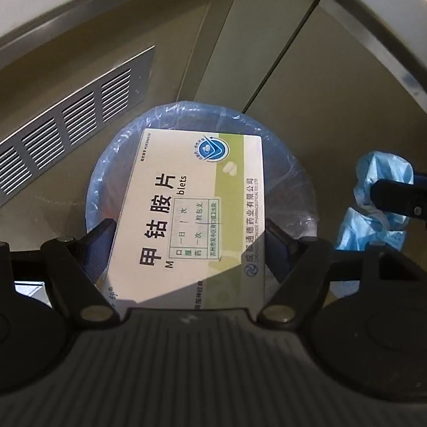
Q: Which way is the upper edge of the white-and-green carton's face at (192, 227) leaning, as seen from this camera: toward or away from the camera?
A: Away
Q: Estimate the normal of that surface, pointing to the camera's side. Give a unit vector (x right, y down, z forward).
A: (0.06, -0.48, -0.88)
